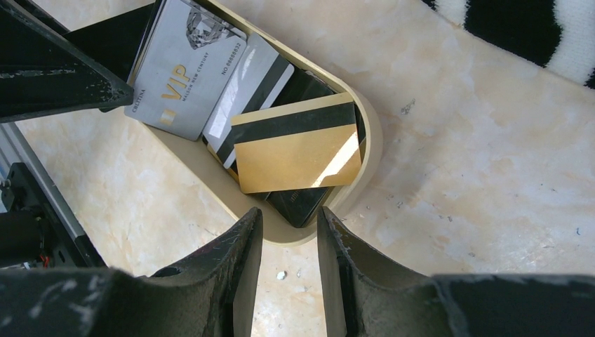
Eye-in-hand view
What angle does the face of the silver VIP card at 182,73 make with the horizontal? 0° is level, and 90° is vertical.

53°

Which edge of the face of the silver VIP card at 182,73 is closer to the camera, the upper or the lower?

upper

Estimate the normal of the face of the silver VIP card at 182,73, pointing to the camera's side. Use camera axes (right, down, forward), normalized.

x=0.32, y=0.48, z=-0.82

